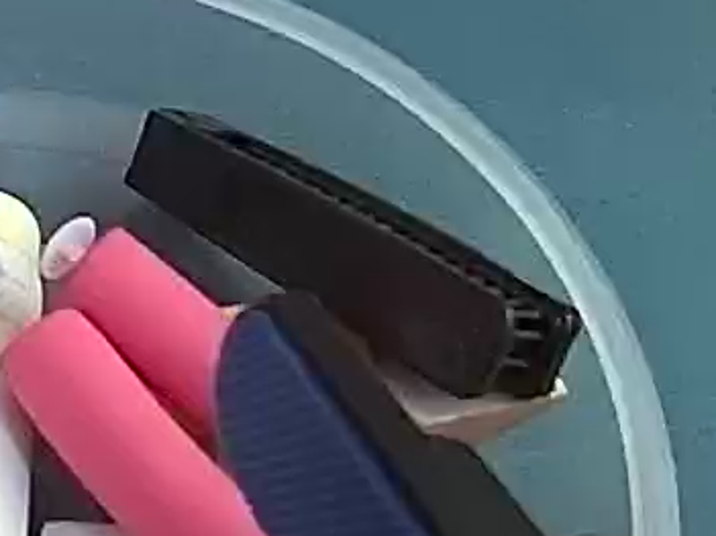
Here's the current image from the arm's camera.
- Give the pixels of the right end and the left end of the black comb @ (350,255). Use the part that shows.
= (558,378) and (138,131)
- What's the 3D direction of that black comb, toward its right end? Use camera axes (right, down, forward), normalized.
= x=0.71, y=0.42, z=-0.56
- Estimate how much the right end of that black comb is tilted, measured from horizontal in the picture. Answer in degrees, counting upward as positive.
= -30
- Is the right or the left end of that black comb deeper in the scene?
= the left end
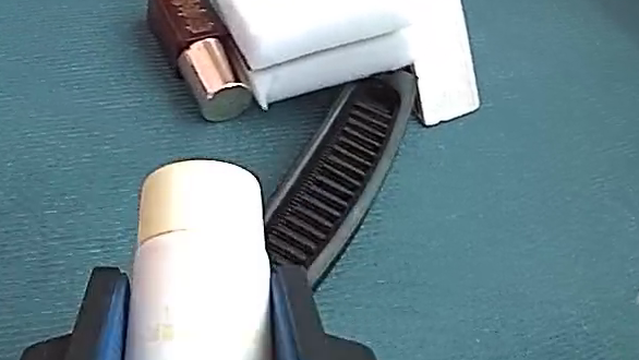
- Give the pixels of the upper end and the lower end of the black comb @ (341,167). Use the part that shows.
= (397,64) and (283,268)
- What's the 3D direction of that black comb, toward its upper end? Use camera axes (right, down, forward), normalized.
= x=0.39, y=-0.67, z=0.64
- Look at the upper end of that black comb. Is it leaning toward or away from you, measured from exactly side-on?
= away
